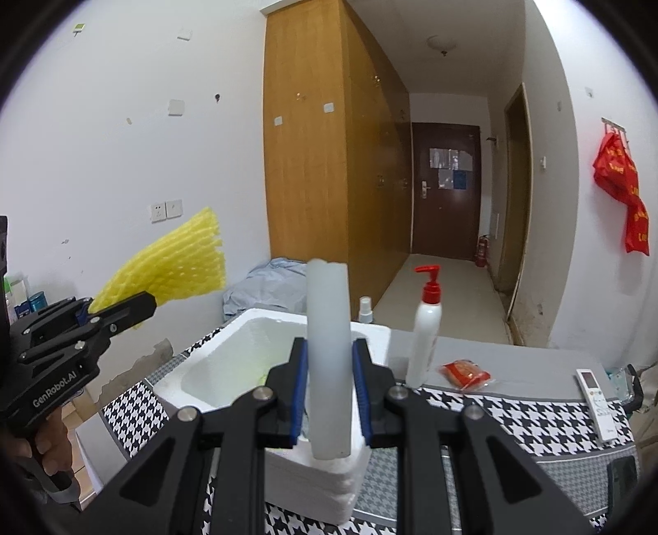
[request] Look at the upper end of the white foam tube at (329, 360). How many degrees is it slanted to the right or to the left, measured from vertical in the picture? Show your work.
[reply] Ends: upper (329, 259); lower (329, 459)
Result: 0°.
